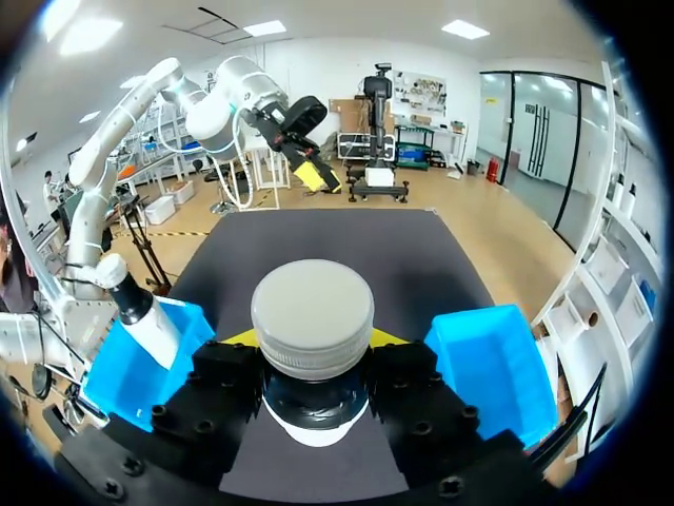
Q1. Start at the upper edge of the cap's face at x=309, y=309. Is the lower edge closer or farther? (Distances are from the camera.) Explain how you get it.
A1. Normal (right, down, forward): x=0.03, y=-0.72, z=-0.69
Result: closer

